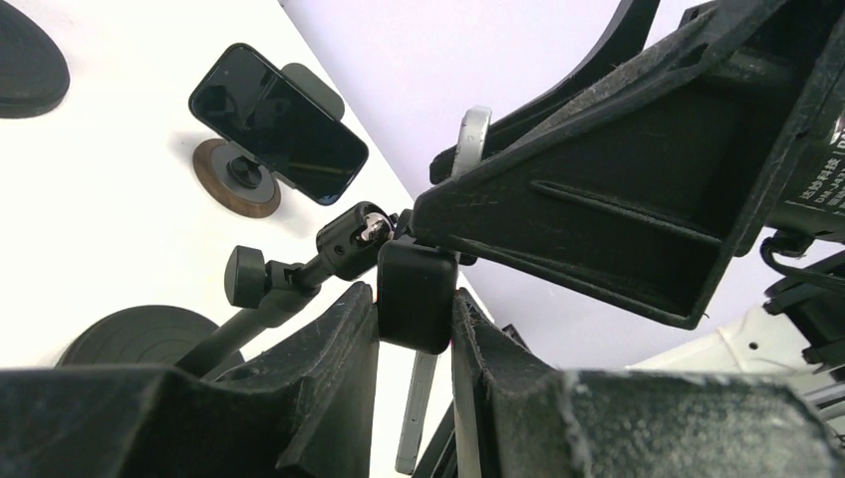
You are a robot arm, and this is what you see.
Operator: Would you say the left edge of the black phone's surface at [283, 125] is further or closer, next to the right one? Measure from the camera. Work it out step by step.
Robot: Normal (right, down, forward): x=0.46, y=0.26, z=-0.85
Result: Closer.
